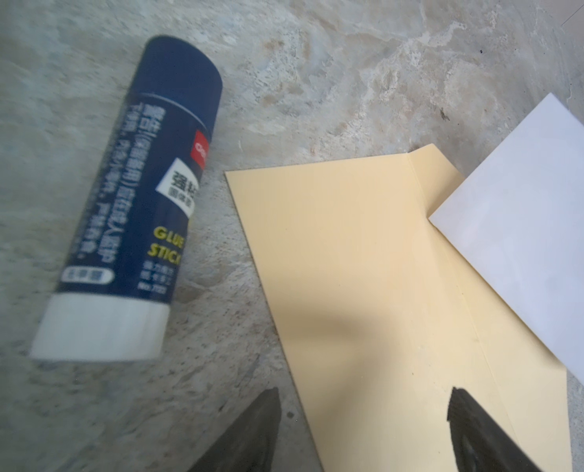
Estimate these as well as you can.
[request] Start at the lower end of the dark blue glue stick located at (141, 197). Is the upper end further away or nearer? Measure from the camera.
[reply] Further away
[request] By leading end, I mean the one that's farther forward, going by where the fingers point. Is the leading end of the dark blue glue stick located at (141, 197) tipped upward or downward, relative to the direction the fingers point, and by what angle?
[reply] 46° up
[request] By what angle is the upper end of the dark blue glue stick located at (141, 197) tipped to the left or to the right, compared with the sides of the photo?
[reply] 17° right
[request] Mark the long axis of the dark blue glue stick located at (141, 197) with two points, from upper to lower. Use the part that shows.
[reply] (187, 43) and (92, 361)
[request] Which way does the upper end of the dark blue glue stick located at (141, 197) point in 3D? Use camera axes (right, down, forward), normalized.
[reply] [0.12, -0.94, 0.33]
